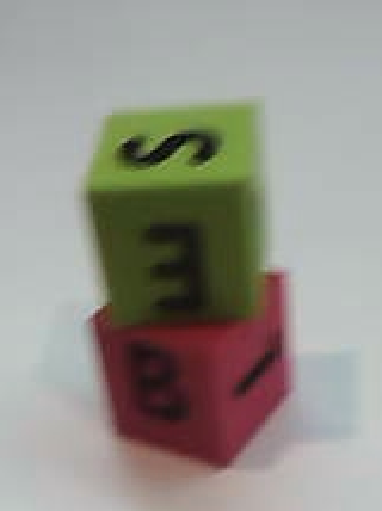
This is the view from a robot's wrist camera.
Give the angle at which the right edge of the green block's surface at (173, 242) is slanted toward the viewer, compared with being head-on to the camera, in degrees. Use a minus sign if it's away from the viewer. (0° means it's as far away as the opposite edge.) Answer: 6
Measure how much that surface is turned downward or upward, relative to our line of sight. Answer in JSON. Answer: {"direction": "down", "degrees": 34}
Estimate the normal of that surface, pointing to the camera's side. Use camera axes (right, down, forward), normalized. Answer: (-0.07, 0.57, -0.82)
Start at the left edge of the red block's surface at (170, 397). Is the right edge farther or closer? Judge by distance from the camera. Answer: Closer.
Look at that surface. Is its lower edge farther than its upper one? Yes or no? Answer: Yes.
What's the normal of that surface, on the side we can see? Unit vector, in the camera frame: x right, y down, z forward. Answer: (-0.50, 0.48, -0.72)
